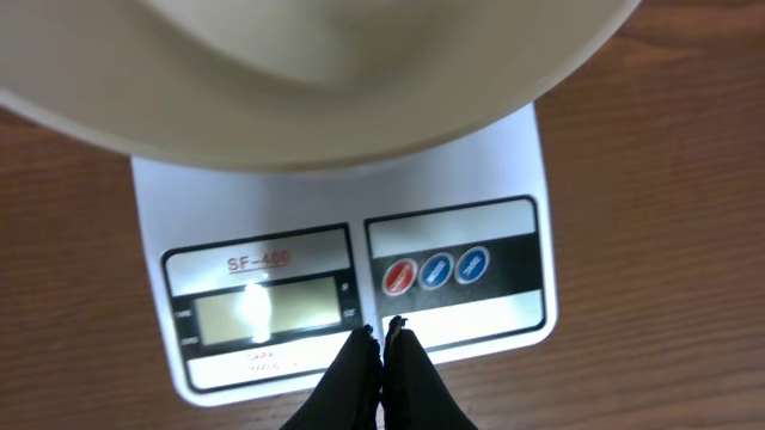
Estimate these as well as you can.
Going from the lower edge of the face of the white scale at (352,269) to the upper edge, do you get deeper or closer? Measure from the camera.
closer

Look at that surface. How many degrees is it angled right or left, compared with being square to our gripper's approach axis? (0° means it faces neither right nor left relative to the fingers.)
right by 7 degrees

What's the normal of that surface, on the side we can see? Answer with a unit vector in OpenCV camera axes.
[0.11, 0.09, -0.99]

